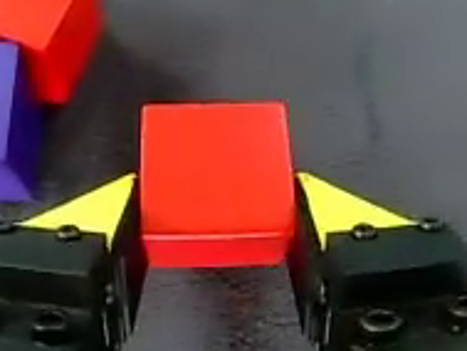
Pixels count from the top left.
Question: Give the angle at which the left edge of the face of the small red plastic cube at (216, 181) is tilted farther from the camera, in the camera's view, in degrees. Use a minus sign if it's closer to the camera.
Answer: -1

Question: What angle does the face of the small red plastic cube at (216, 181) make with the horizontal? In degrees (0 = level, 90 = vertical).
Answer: 5 degrees

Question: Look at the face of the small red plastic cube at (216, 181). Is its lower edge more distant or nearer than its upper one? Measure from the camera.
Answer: nearer

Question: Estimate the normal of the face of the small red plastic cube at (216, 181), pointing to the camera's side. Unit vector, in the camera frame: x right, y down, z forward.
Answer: x=0.05, y=-0.37, z=-0.93

